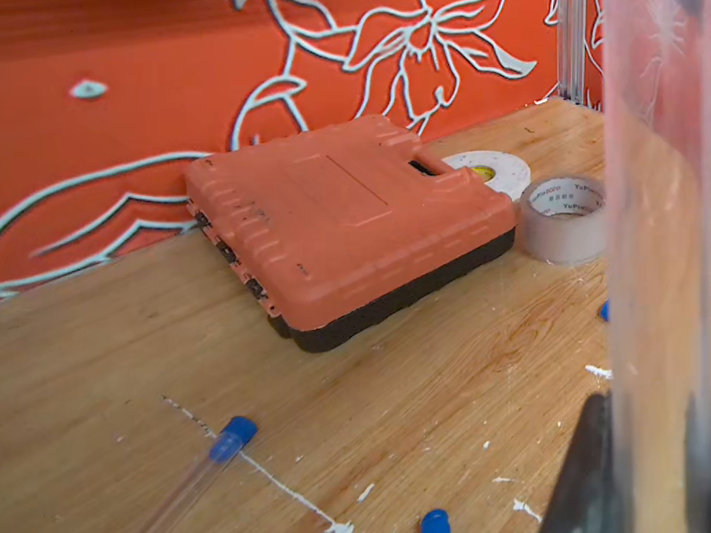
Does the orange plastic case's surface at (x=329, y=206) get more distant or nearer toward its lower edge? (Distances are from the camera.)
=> Nearer
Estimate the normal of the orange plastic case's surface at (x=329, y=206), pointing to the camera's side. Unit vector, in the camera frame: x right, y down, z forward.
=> x=-0.16, y=-0.80, z=-0.58
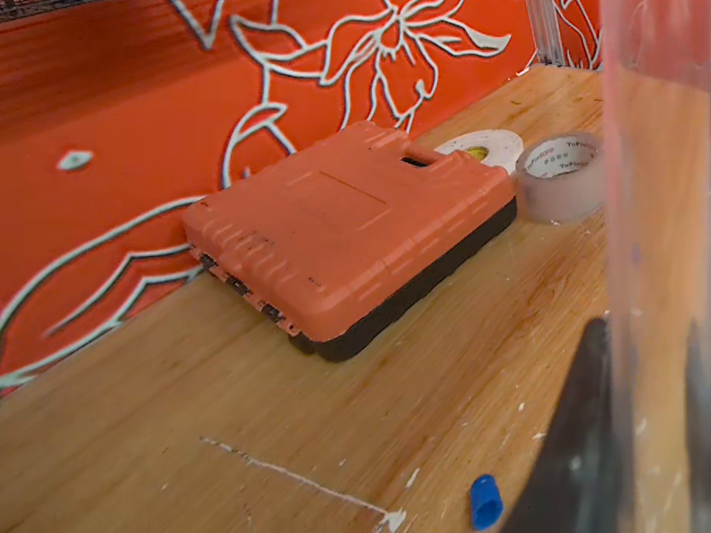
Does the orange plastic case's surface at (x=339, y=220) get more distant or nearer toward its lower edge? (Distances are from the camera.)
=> Nearer
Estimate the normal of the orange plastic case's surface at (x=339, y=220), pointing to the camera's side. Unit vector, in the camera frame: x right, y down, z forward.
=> x=-0.33, y=-0.77, z=-0.55
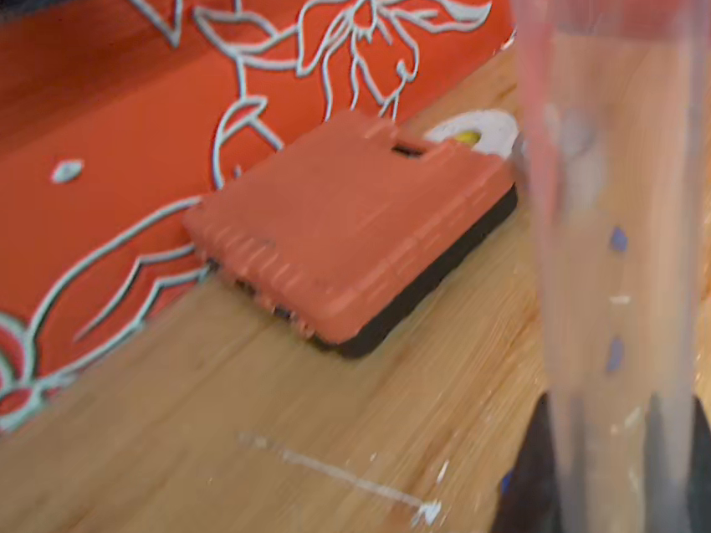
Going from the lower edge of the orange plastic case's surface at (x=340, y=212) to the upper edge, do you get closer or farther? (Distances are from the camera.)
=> Farther
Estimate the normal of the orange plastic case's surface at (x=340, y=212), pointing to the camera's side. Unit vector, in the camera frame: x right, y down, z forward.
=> x=-0.41, y=-0.71, z=-0.58
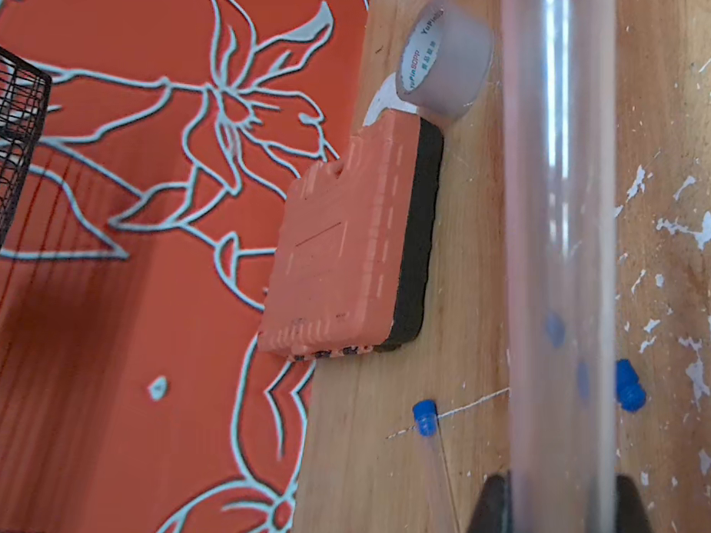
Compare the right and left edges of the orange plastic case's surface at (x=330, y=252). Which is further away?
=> Left
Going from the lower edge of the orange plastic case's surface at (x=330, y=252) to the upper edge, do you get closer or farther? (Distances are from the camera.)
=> Farther
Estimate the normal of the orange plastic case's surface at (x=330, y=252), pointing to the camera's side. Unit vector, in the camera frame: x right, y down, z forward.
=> x=-0.90, y=-0.22, z=-0.36
